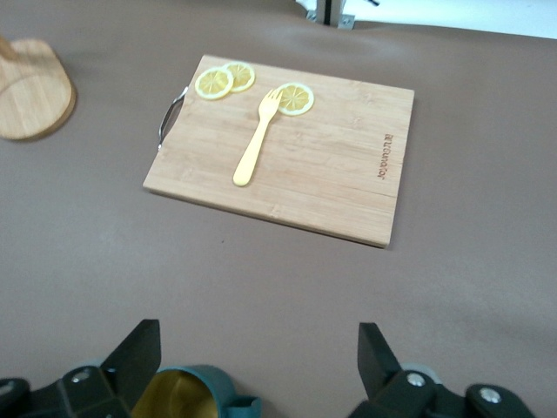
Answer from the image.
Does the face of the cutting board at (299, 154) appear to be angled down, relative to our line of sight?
No
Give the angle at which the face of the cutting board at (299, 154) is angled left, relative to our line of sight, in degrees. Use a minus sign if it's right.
1
